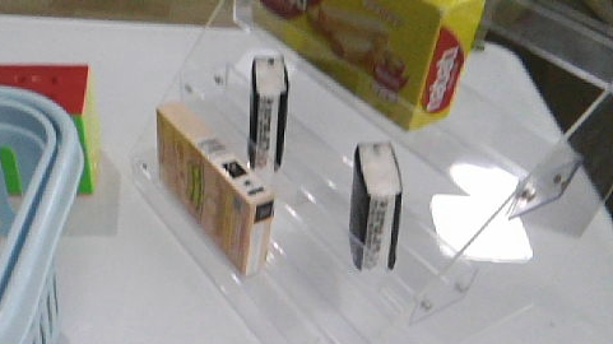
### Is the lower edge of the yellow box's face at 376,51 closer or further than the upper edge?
Further

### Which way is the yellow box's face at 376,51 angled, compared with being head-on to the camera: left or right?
Left

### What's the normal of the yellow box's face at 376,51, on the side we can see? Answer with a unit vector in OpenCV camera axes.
(-0.77, 0.33, -0.54)

